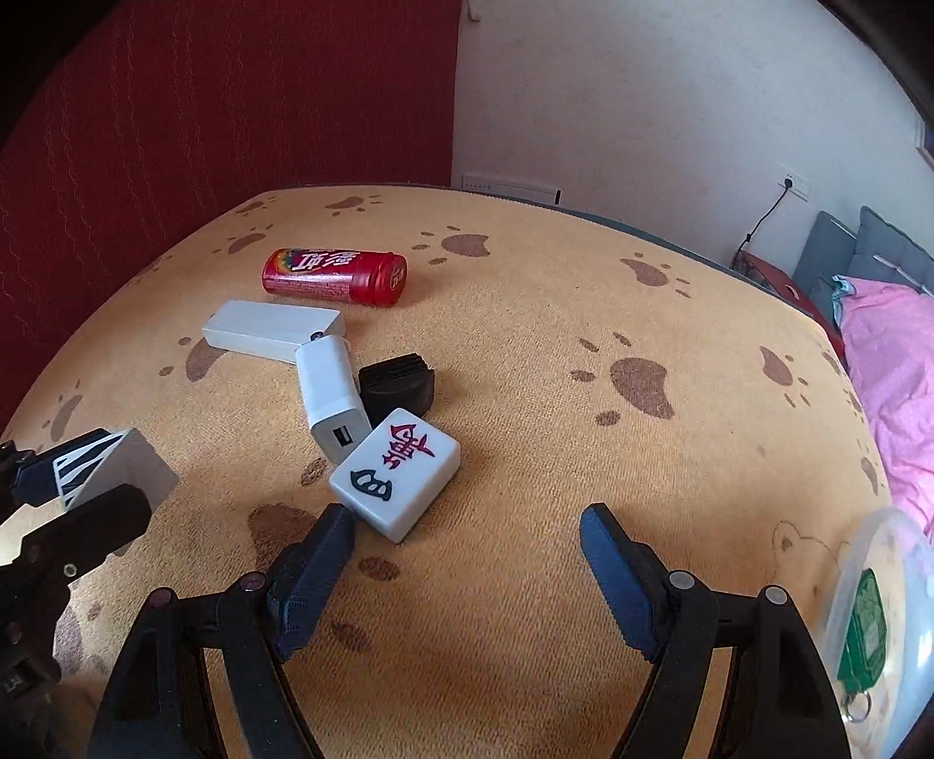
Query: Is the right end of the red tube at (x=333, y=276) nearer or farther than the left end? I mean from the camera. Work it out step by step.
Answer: Ends: right (x=405, y=284); left (x=262, y=271)
Axis, left to right (right, down, forward): [0.97, 0.21, -0.11]
Result: Nearer.
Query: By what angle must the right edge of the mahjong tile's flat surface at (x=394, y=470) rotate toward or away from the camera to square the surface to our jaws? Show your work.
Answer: Normal (right, down, forward): [0.04, -0.67, -0.74]
Line between the fingertips: [1.00, 0.00, 0.00]
Result: Turn it toward the camera by 3°.
